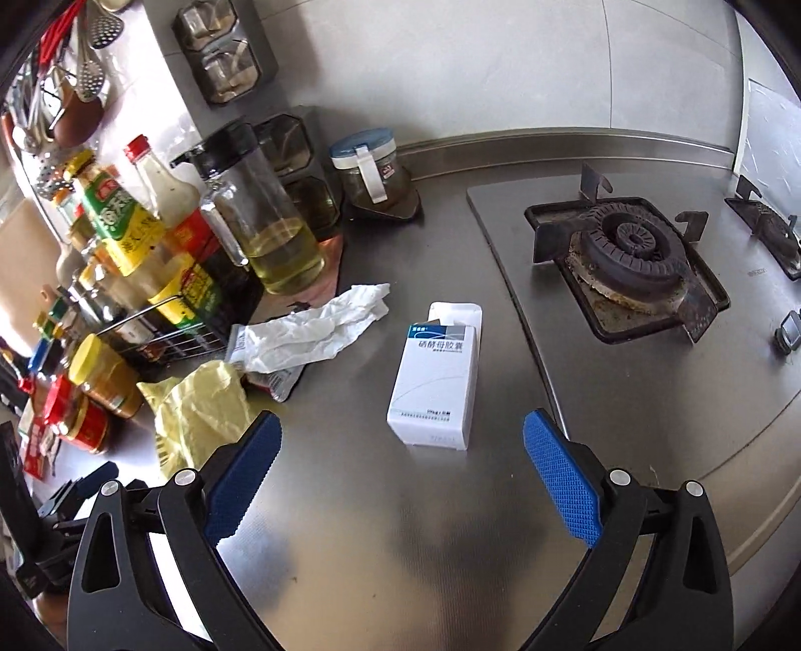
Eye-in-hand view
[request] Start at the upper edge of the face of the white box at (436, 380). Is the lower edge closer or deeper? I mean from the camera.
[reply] Closer
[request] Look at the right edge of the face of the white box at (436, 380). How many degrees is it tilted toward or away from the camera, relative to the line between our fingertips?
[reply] Toward by 14 degrees
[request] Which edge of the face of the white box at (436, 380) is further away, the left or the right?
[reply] Left
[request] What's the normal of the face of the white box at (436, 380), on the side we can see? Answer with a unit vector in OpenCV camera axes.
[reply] x=-0.24, y=-0.60, z=-0.77
